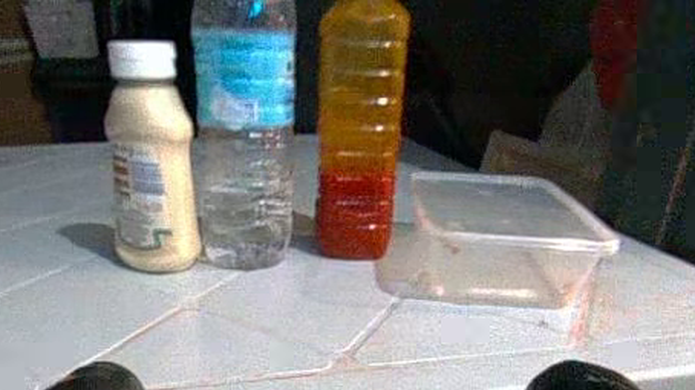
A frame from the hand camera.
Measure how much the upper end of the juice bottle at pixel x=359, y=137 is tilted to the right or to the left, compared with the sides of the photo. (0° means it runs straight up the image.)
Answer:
to the right by 3°
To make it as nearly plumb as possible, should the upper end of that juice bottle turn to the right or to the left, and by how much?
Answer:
0°
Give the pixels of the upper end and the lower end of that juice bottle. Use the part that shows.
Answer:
x=367, y=0 and x=353, y=258
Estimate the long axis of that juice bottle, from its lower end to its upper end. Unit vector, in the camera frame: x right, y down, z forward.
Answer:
x=0.04, y=-0.98, z=-0.22
